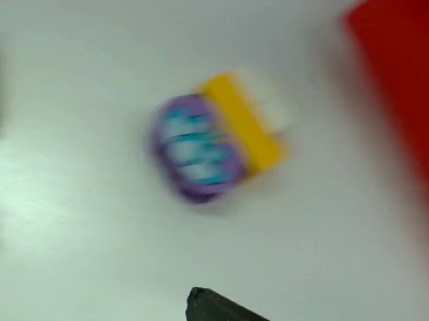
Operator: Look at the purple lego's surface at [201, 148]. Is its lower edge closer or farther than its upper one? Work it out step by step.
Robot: Normal (right, down, forward): [0.26, -0.29, -0.92]
Result: Closer
